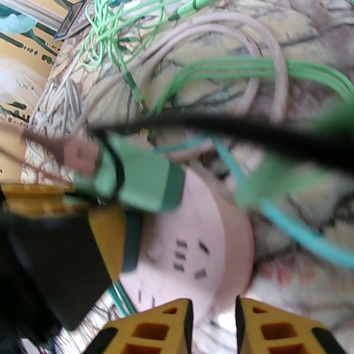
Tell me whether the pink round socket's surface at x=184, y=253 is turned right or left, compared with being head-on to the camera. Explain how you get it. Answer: Normal (right, down, forward): (-0.66, -0.16, -0.73)
Result: Left.
